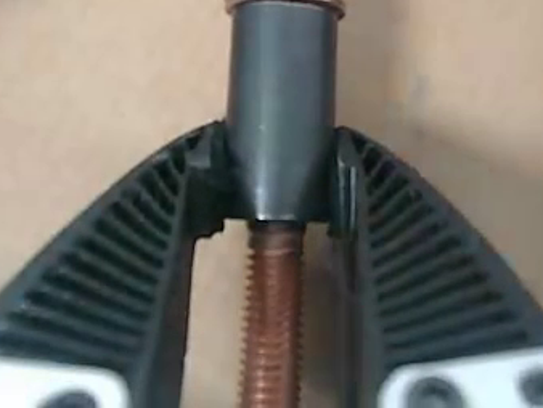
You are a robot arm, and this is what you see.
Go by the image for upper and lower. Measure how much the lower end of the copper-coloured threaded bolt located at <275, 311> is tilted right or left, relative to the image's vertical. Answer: 4° left
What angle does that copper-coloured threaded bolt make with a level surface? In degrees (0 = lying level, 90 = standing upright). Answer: 0°
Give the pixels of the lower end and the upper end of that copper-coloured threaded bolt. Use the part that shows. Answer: <269, 407> and <281, 223>
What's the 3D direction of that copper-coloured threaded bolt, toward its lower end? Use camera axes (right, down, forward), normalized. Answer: [-0.06, 0.99, -0.12]
